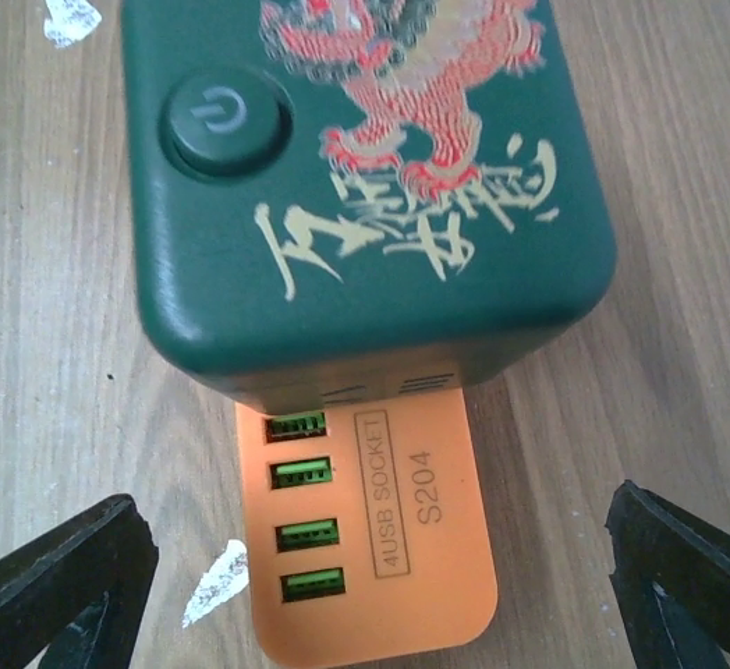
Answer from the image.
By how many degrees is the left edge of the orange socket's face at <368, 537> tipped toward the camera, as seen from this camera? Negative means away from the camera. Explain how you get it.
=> Normal (right, down, forward): (0.00, -0.23, -0.97)
Result: 0
